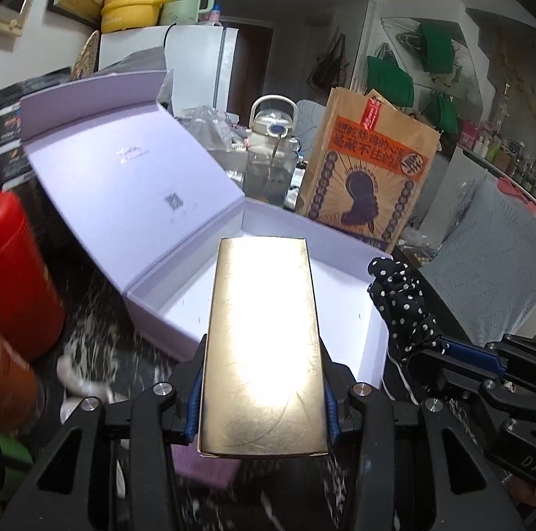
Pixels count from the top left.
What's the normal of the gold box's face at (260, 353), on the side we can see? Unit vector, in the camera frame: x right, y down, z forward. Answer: (0.06, -0.63, -0.77)
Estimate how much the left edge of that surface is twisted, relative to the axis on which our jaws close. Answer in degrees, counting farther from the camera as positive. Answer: -1
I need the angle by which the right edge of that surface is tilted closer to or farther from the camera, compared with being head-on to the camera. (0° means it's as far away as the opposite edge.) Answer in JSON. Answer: {"direction": "farther", "degrees": 2}
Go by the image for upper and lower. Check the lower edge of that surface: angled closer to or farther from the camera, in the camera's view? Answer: closer
